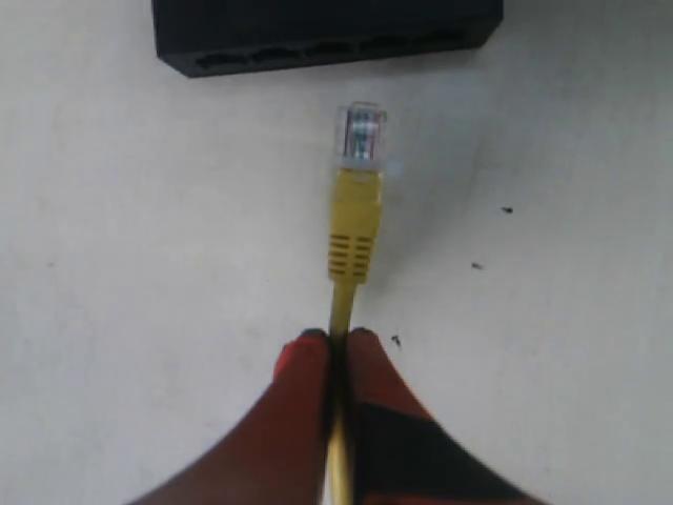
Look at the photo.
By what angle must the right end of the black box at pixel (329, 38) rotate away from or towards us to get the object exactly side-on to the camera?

0°

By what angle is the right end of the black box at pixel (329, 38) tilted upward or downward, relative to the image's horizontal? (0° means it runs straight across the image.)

4° up

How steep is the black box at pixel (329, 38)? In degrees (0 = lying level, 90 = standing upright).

5°

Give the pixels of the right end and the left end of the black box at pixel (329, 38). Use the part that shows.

(502, 26) and (157, 48)

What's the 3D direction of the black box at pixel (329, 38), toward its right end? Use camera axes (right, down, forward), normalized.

(1.00, -0.06, -0.02)

